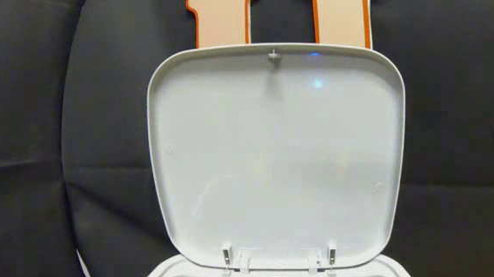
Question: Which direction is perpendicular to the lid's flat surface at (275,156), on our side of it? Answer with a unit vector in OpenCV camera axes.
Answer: x=-0.14, y=0.16, z=-0.98

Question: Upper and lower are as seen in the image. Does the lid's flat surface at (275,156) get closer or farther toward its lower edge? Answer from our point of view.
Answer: Farther

